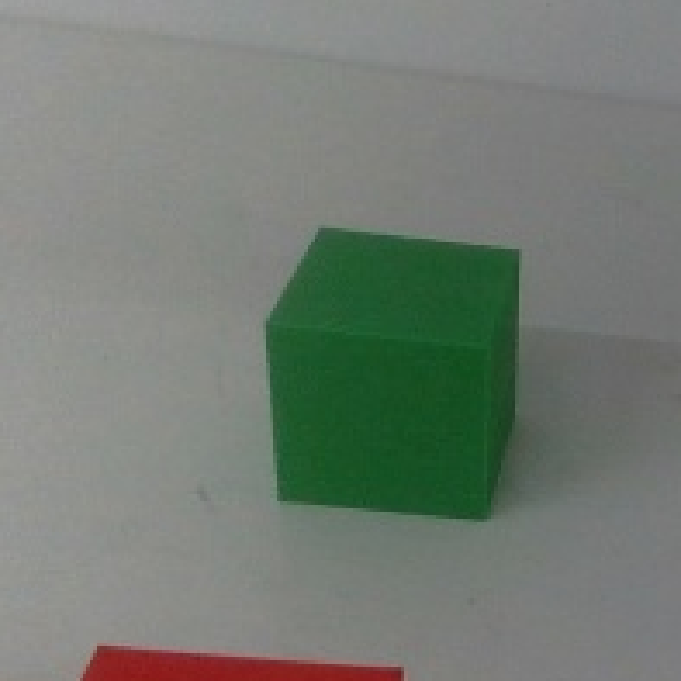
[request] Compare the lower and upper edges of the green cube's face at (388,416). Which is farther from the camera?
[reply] The lower edge.
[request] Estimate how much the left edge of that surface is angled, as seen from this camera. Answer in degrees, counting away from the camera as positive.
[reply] 14
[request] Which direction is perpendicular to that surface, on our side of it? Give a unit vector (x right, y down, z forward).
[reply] x=-0.22, y=0.51, z=-0.83
